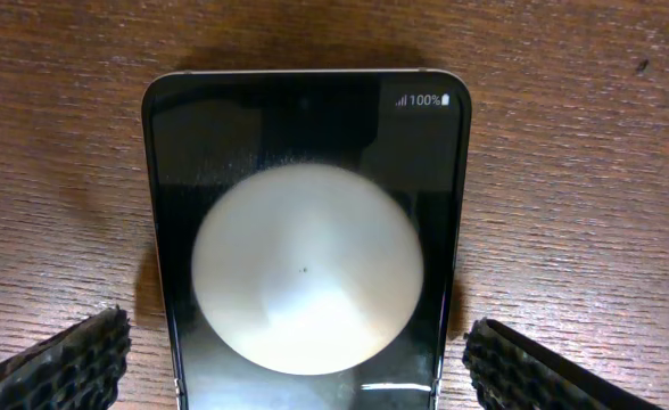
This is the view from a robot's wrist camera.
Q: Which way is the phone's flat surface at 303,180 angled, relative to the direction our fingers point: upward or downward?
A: upward
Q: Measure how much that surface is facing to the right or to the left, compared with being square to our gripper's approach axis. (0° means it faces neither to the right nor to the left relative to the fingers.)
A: 0°
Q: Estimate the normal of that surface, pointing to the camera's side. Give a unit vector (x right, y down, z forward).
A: x=0.08, y=0.16, z=-0.98
